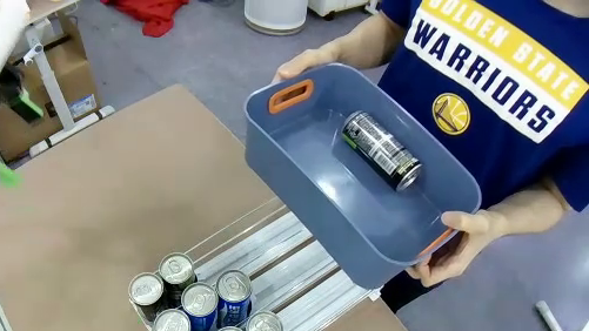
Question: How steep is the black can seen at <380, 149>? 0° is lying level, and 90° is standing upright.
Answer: 1°

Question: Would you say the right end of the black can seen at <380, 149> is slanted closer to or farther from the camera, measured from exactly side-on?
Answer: Closer

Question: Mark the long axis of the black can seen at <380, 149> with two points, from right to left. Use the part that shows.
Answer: <412, 181> and <347, 118>

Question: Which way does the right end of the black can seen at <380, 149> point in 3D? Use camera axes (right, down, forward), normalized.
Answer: [0.63, 0.65, -0.43]

